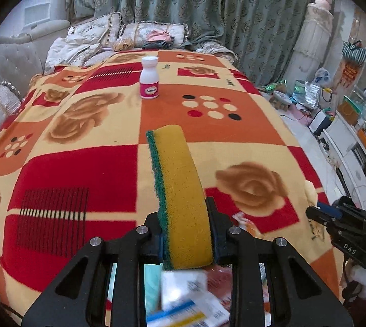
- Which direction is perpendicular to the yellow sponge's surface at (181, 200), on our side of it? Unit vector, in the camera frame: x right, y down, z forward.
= (0.01, -0.50, -0.87)
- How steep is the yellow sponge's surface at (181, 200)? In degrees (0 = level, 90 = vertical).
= 9 degrees
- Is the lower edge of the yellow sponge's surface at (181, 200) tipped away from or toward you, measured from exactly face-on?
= Toward
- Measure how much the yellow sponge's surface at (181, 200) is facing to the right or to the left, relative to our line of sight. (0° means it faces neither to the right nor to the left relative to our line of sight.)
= 0 degrees
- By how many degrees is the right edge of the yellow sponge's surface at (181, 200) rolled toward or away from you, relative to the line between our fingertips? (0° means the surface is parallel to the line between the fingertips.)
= 2 degrees away
